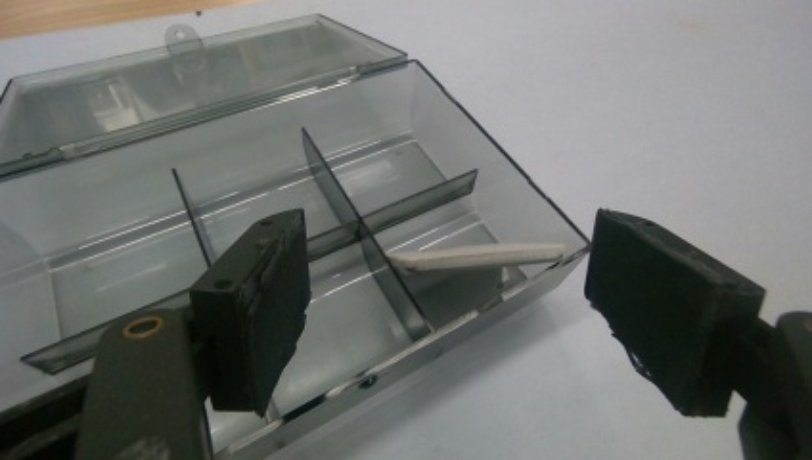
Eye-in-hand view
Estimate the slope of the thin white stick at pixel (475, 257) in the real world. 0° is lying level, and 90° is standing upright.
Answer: 0°
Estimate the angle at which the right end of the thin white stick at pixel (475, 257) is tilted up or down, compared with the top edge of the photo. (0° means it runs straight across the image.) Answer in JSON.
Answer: {"direction": "up", "degrees": 4}
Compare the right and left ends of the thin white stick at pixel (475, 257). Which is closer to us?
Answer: left
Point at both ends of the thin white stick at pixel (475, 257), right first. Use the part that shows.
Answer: (567, 251) and (388, 263)
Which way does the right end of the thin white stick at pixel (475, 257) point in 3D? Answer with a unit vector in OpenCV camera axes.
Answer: x=0.99, y=-0.05, z=0.15
